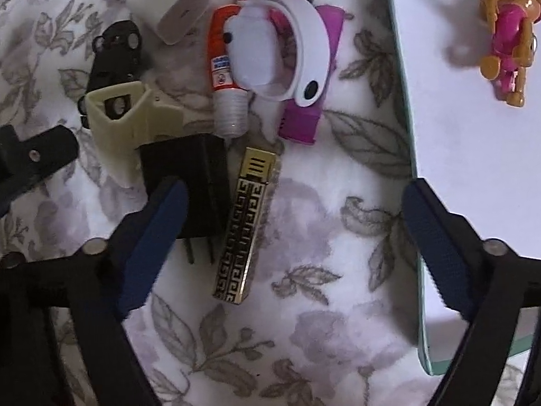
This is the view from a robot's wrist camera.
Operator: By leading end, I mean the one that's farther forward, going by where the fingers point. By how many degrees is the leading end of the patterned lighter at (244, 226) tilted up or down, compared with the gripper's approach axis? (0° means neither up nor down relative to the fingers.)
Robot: up by 59 degrees
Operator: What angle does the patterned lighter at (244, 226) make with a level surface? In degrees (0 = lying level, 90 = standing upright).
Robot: 0 degrees
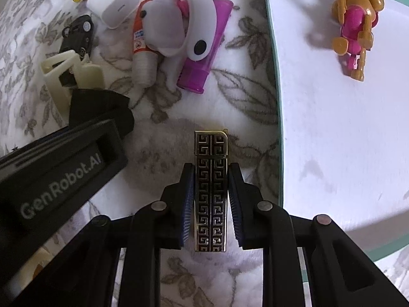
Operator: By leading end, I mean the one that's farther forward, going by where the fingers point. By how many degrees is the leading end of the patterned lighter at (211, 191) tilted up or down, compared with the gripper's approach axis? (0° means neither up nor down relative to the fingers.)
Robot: up by 70 degrees
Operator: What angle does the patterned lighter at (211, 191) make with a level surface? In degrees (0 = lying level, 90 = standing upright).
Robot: 4 degrees
